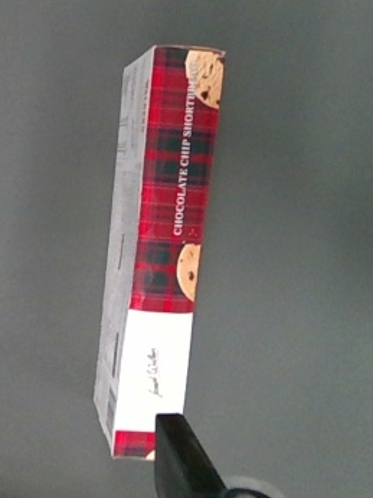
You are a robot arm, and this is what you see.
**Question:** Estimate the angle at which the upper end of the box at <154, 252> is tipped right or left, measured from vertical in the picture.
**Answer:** Right by 7°

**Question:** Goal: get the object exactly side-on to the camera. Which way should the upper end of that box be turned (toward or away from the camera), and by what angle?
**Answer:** Turn it away from the camera by 10°

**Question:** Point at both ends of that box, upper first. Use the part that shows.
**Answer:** <178, 46> and <130, 458>

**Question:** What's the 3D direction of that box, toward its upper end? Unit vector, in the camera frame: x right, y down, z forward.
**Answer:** x=0.12, y=-0.98, z=-0.14

